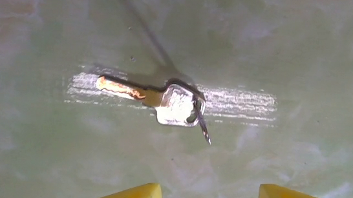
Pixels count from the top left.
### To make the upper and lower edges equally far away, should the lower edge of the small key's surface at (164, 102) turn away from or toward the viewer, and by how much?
Turn it toward the viewer by 27°.

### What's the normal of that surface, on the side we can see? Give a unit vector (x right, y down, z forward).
[0.02, 0.44, -0.90]

